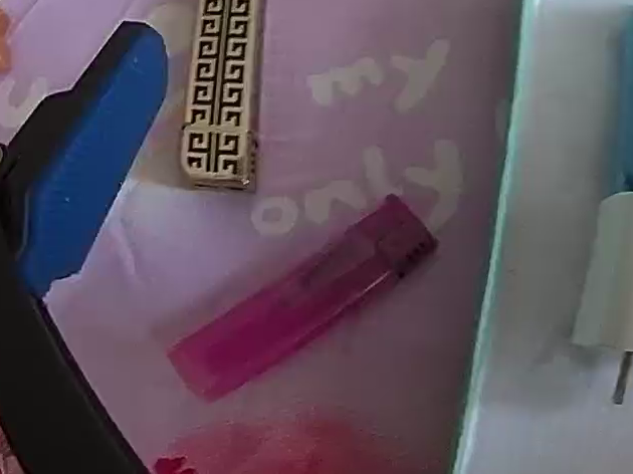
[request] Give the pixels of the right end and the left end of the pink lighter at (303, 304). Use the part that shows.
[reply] (418, 218) and (182, 379)
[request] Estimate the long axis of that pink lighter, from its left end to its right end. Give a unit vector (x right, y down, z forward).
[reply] [0.79, -0.61, -0.04]
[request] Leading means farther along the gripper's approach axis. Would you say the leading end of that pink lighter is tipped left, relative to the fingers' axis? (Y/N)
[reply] N
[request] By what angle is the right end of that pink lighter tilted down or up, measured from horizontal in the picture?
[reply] Up by 34 degrees
